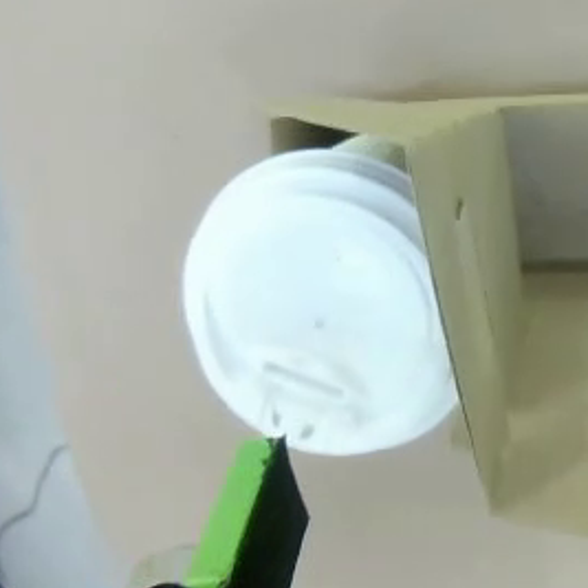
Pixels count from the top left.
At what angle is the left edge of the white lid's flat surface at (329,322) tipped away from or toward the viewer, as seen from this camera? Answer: 20 degrees away.
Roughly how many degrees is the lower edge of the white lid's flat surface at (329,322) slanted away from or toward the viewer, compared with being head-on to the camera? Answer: 23 degrees away.
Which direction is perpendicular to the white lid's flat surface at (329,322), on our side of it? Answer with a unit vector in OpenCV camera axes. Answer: (-0.35, 0.34, -0.87)
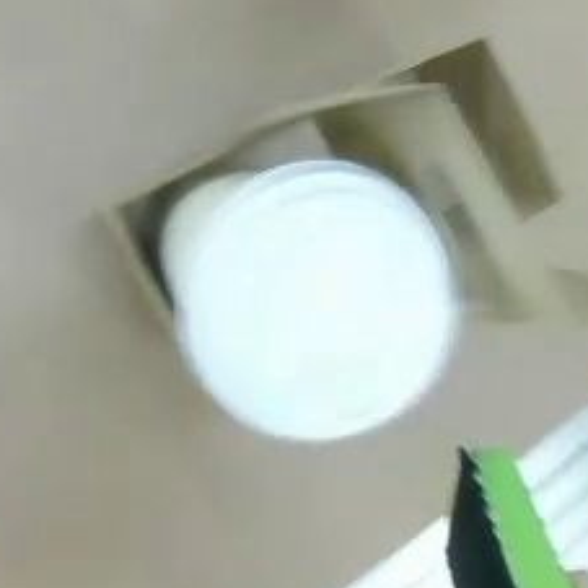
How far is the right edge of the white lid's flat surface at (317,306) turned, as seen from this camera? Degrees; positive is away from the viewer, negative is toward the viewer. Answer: 13
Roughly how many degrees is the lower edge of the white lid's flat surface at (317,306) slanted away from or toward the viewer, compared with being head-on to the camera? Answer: 10 degrees away.
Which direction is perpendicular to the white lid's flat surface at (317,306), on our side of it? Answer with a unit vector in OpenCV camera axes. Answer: (0.20, 0.16, -0.97)
